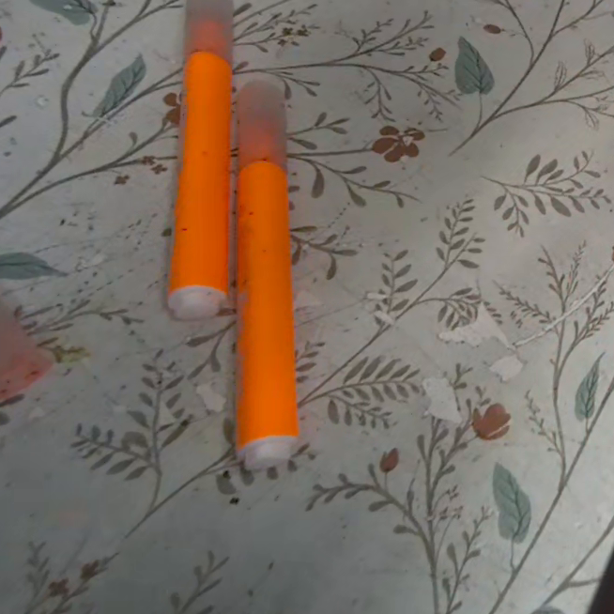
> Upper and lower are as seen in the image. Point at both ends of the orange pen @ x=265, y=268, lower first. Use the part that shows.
x=267, y=468 and x=264, y=79
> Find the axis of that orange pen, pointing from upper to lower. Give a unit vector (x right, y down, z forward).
(0.08, 0.91, -0.41)
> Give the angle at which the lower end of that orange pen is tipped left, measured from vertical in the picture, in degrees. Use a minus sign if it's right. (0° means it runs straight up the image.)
0
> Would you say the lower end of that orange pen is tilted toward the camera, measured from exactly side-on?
yes
